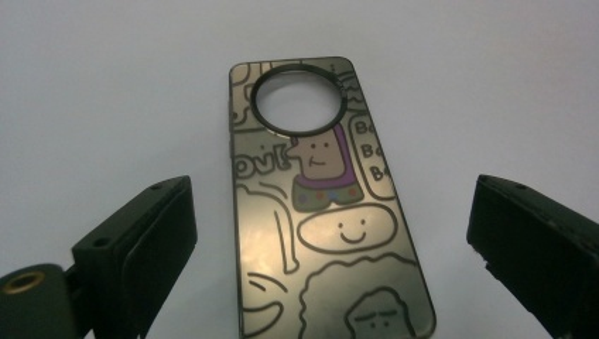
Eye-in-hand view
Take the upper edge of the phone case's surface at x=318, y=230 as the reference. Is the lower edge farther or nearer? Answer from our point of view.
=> nearer
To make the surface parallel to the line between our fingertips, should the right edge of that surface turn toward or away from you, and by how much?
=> turn it toward me by 2 deg
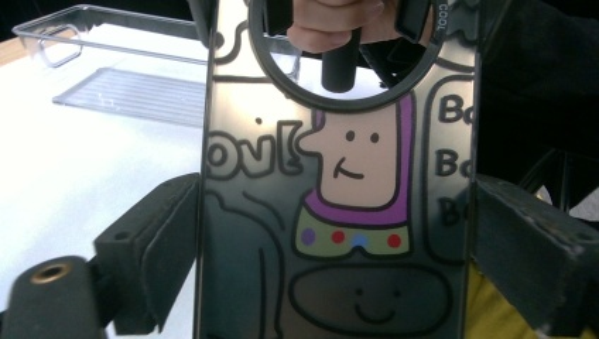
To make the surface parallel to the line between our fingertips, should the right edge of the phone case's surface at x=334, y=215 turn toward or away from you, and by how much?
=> 0 deg
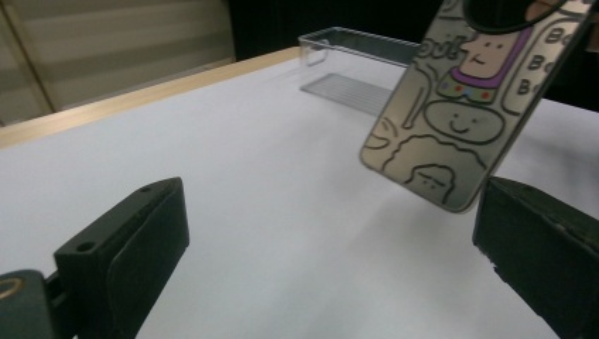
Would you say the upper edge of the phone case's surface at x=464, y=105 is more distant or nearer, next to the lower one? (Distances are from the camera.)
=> more distant
